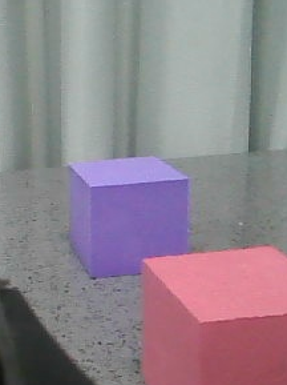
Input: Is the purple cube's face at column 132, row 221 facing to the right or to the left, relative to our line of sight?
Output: right
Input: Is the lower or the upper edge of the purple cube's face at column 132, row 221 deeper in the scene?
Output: lower
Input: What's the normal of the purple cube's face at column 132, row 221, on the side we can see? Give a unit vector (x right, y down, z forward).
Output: [0.31, 0.29, -0.90]
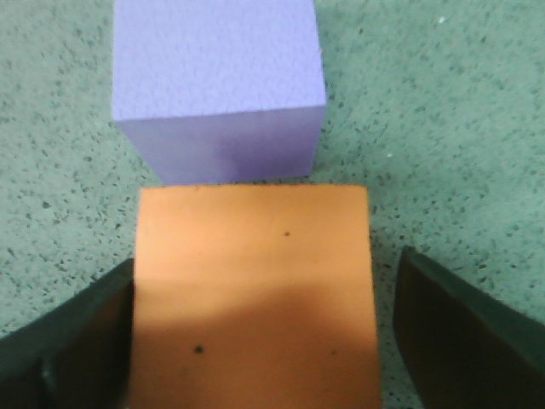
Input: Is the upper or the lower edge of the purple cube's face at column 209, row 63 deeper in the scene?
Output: upper
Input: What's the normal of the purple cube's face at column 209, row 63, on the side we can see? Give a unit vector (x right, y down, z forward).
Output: [-0.03, -0.25, -0.97]
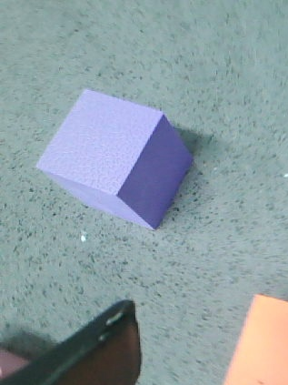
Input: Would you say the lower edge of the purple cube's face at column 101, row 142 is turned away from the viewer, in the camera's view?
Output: no
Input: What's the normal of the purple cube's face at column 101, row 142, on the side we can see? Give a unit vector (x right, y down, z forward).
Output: [-0.40, -0.41, -0.82]
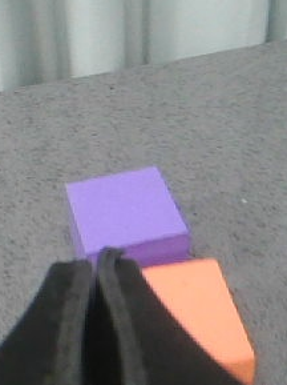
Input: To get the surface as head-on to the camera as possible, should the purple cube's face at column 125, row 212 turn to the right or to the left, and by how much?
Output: turn it right by 4 deg
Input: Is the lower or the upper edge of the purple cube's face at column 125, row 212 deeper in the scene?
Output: upper
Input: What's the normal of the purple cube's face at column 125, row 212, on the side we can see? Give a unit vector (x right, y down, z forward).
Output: [-0.04, -0.73, -0.68]
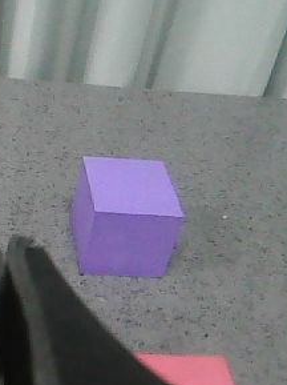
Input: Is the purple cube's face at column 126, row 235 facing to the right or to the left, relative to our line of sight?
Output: right
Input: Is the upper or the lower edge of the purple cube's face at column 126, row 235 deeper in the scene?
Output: lower
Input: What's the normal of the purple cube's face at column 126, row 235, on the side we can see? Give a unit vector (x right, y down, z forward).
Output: [0.19, 0.65, -0.74]
